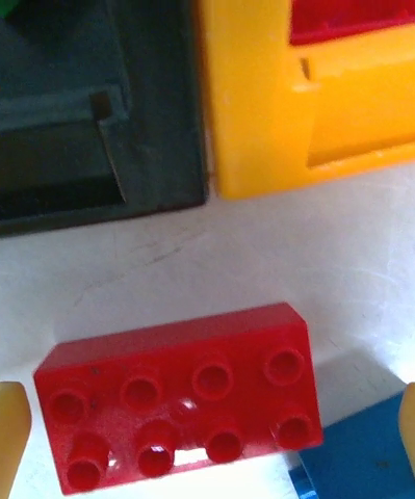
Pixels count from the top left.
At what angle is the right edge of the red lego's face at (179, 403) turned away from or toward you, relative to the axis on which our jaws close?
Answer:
away by 4°
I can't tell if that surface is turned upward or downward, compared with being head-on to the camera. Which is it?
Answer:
down
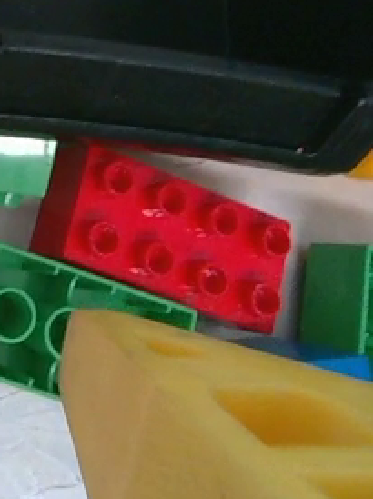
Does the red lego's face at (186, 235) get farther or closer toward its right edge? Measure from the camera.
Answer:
farther
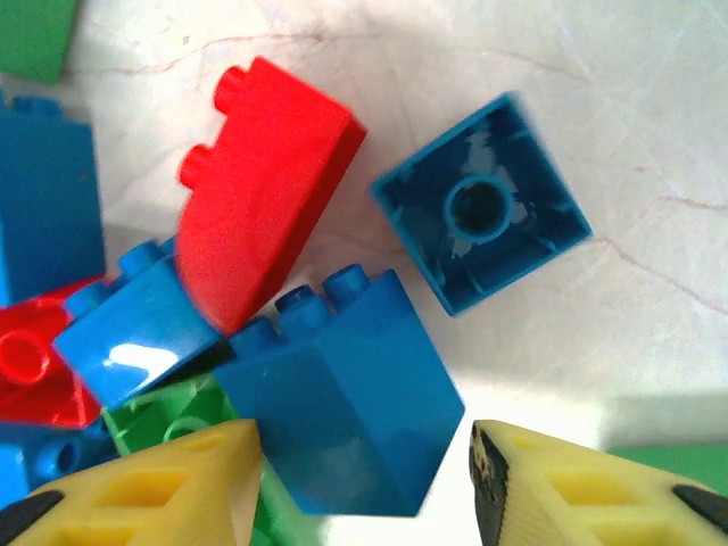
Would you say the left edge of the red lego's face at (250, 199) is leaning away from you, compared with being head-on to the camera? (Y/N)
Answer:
Y
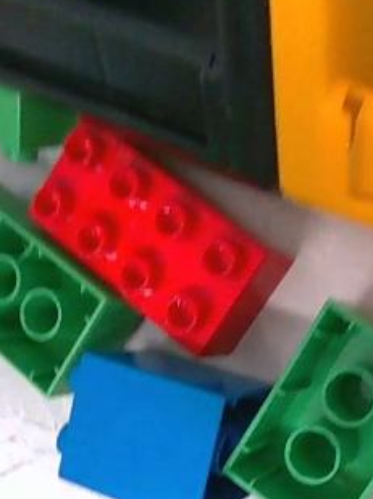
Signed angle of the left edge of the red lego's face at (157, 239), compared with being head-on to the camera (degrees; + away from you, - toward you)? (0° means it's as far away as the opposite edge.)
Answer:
31
